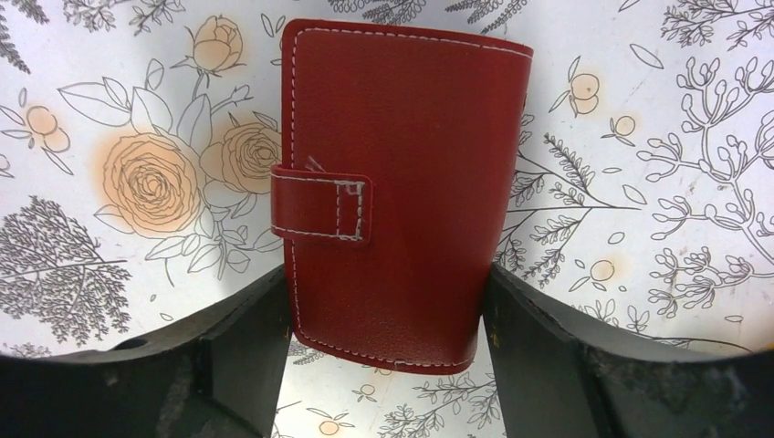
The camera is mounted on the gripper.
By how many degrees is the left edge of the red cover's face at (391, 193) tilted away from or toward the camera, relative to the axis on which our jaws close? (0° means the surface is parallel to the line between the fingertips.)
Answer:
4 deg away
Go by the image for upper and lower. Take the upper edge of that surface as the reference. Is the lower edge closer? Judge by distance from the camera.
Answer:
Nope
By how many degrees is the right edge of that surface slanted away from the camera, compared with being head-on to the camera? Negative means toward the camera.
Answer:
-4
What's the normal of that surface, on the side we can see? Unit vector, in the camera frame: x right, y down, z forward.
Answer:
x=-0.08, y=0.28, z=-0.96
